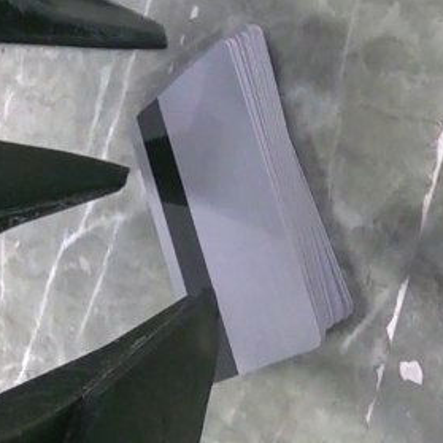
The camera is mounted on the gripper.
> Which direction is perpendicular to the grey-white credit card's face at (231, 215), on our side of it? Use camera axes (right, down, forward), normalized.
(-0.75, 0.06, -0.66)
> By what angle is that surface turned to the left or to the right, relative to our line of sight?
48 deg to the left
